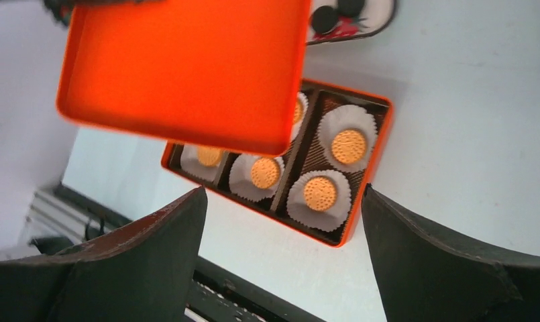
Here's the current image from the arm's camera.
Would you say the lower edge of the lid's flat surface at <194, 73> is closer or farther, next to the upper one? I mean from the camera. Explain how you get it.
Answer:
Normal (right, down, forward): [0.16, -0.08, -0.98]
Result: Closer
